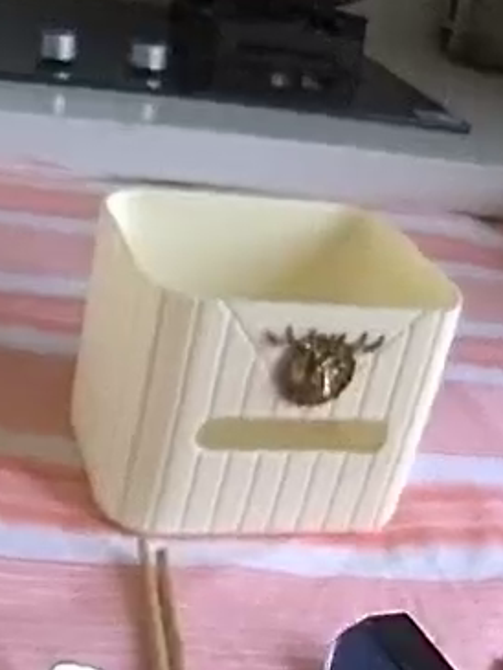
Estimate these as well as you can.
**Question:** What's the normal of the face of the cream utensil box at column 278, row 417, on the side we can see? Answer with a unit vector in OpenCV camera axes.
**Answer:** x=0.29, y=0.48, z=-0.83

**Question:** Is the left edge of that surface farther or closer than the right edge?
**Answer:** Closer.

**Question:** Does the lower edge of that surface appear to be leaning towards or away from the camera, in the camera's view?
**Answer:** Away from the camera.

